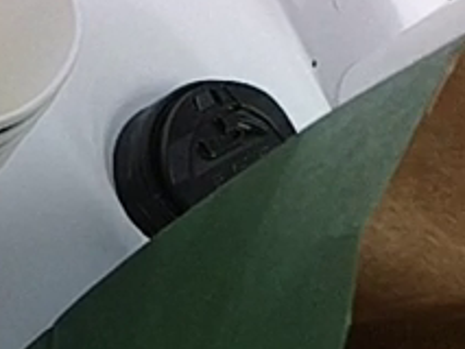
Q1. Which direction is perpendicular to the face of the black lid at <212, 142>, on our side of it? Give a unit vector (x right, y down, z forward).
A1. (0.52, -0.25, -0.82)

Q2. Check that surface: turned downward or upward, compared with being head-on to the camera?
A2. up

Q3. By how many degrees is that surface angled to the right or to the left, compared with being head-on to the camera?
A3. 31 deg right

